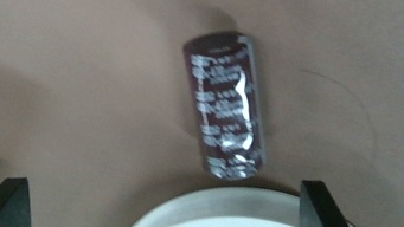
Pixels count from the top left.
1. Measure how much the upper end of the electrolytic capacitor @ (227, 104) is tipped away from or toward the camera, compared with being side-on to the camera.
26° toward
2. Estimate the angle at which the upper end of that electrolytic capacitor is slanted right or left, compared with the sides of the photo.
8° left
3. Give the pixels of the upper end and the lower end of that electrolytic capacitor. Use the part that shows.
(217, 32) and (238, 180)
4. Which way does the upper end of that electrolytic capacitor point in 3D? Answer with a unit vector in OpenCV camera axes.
x=-0.14, y=-0.88, z=-0.44
